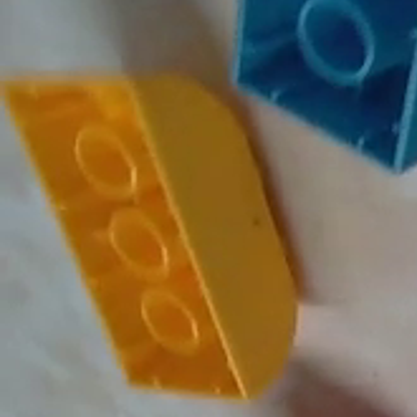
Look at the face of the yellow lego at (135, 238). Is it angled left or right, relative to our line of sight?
Left.
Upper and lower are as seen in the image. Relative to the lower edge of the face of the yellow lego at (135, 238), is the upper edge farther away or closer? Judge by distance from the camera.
Closer.
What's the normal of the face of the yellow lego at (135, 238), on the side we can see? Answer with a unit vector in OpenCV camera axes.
(-0.63, 0.38, -0.68)
